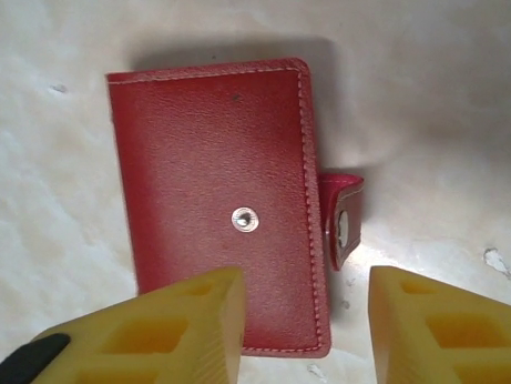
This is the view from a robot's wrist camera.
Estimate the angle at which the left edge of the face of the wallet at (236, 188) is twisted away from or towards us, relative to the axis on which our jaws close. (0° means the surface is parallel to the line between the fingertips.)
away by 15 degrees
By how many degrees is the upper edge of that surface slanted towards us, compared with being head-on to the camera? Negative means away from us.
18
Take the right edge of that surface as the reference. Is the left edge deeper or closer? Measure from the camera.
deeper
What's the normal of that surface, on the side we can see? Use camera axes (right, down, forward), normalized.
(-0.36, 0.29, -0.89)
